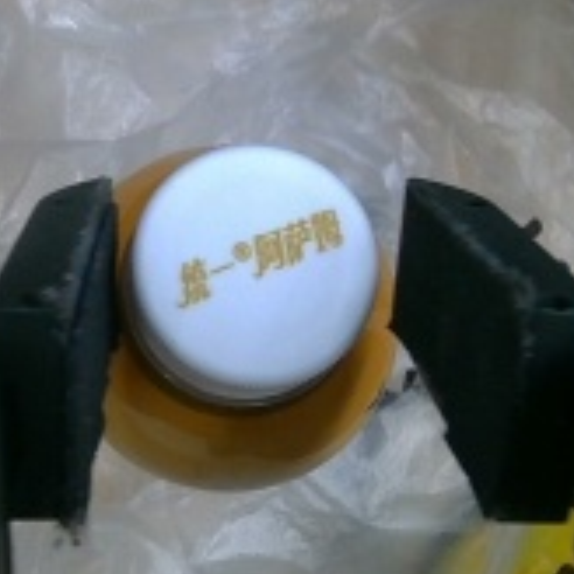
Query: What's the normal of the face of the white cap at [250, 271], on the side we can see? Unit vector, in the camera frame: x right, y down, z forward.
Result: (0.19, -0.08, -0.98)
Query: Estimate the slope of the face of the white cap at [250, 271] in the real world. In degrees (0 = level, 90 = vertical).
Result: 5°.
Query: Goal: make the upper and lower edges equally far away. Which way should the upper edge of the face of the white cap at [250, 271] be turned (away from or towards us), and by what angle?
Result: Turn it towards us by 6°.
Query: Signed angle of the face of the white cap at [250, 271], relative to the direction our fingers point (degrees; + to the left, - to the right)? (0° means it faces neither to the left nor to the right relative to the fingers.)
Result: -5
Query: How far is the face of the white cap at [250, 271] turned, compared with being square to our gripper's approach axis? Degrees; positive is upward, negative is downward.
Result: 30
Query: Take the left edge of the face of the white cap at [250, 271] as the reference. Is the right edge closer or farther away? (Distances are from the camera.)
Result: Farther away.
